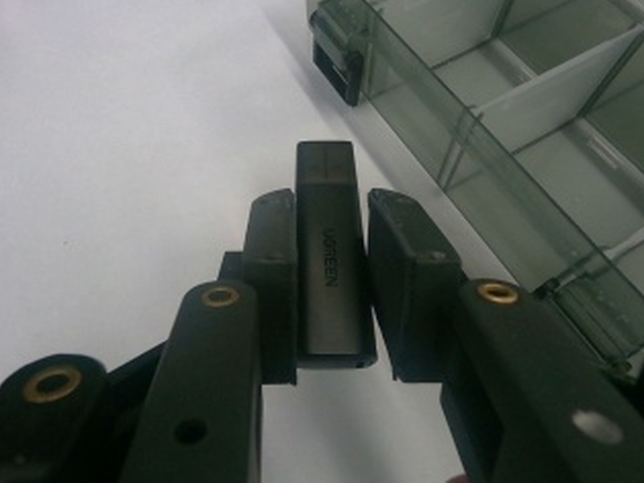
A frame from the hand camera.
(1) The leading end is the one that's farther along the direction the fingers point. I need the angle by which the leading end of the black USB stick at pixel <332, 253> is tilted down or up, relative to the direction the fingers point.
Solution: Up by 38 deg
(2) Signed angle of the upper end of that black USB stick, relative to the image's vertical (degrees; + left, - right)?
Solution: 4
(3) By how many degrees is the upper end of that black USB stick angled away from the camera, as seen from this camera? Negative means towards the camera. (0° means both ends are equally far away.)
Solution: 34
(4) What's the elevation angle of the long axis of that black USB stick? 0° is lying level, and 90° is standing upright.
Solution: 10 deg
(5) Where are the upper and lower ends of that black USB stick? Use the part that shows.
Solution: <323, 140> and <341, 368>
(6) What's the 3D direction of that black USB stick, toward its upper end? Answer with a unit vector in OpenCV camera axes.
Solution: (-0.05, -0.84, 0.55)
